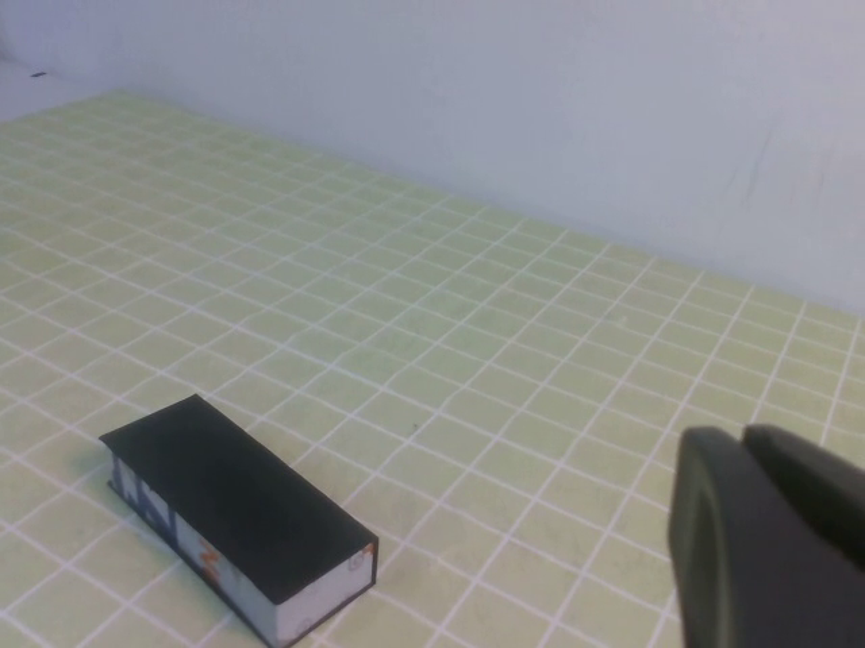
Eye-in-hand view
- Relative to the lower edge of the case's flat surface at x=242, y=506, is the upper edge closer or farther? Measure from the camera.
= farther
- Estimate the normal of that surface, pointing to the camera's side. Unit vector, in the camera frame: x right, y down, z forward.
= x=0.04, y=-0.86, z=-0.51
